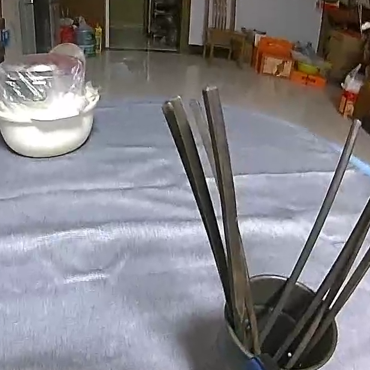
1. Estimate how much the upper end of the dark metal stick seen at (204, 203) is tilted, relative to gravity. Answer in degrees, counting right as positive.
-27
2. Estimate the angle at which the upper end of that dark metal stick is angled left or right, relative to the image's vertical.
left by 17 degrees
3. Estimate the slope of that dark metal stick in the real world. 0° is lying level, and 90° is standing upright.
60 degrees
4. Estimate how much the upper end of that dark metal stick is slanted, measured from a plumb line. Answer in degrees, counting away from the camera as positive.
15
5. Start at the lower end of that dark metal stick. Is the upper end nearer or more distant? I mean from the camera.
nearer
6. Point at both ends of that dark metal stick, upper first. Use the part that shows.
(169, 100) and (232, 308)
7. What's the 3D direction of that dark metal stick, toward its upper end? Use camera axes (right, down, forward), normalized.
x=-0.30, y=-0.93, z=-0.20
